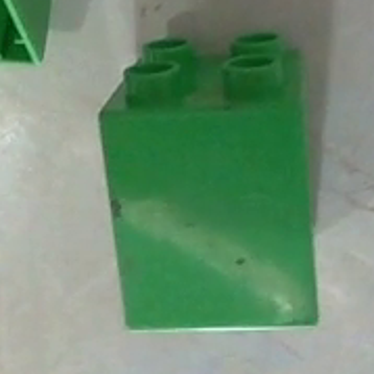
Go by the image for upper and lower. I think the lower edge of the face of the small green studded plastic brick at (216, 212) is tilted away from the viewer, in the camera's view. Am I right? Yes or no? yes
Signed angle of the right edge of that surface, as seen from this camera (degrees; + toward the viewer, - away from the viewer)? 7
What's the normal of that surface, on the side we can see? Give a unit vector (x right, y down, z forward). (-0.14, 0.43, -0.89)
